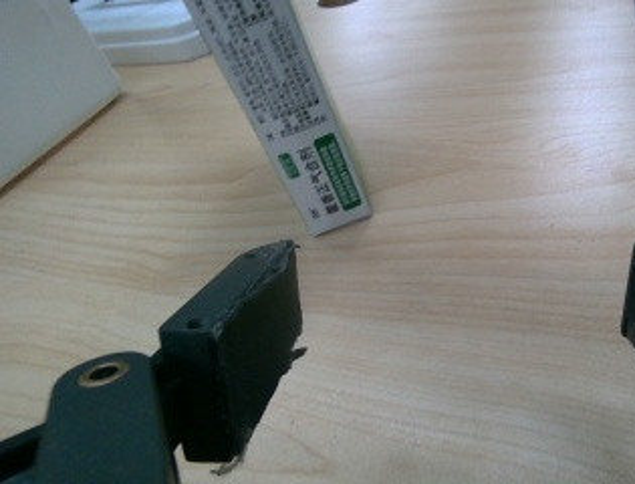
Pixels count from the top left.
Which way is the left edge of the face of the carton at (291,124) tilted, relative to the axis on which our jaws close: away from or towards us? Towards.
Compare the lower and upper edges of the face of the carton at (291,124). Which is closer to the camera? Upper.
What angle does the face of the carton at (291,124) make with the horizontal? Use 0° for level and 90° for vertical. 89°.
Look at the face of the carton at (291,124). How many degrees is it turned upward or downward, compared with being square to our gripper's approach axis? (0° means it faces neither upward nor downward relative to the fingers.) Down by 24°.
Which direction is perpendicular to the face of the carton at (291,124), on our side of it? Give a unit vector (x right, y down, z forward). [0.15, 0.63, -0.76]
